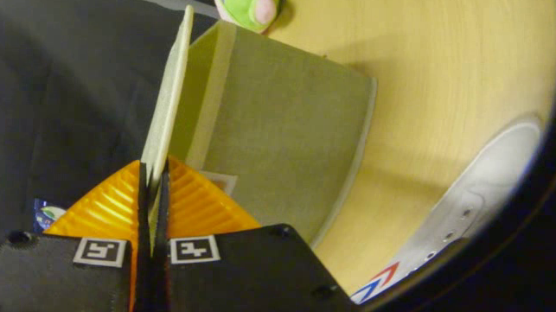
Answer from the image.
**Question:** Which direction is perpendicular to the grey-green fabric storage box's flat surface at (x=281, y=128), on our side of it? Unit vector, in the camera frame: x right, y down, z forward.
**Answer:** (0.64, 0.28, -0.71)

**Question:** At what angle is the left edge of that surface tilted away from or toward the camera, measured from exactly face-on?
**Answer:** toward the camera by 42 deg

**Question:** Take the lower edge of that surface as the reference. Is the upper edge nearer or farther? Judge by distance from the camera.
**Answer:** nearer

